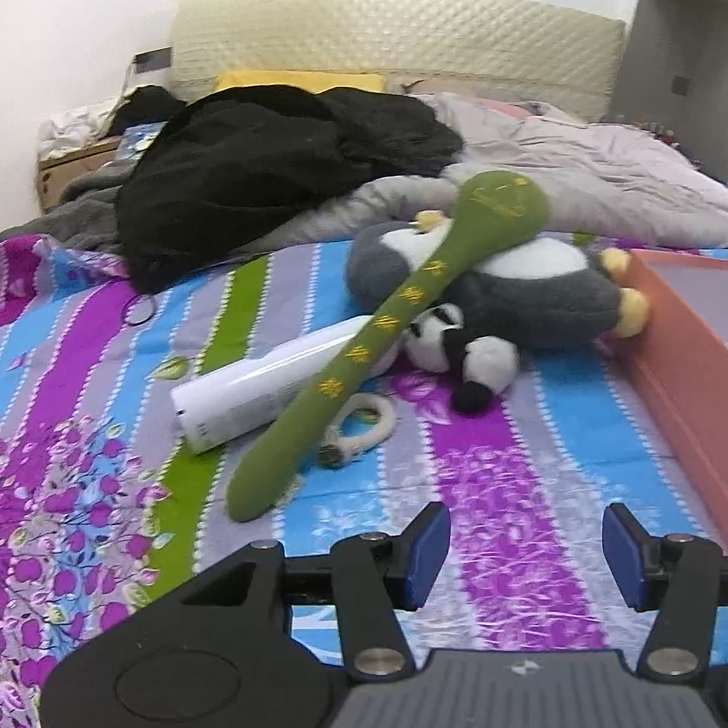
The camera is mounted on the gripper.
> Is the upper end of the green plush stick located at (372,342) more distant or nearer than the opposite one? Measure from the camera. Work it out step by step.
Ends: upper (530,179); lower (231,517)
Axis, lower to upper (right, down, forward): x=0.61, y=-0.70, z=0.37
Result: more distant
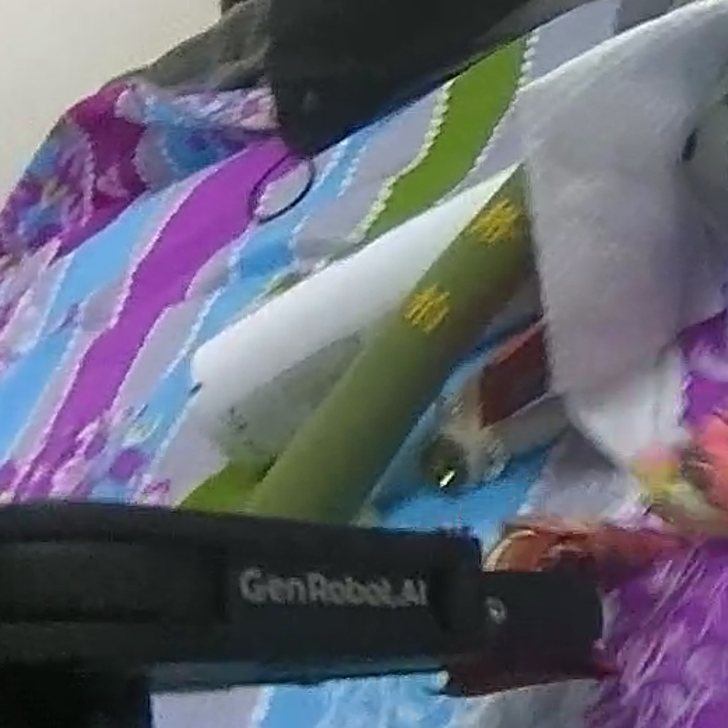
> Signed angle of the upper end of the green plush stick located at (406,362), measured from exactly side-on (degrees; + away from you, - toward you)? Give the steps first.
Ends: upper (544,193); lower (282,540)
Axis, lower to upper (right, down, forward): x=0.62, y=-0.77, z=-0.15
Result: -7
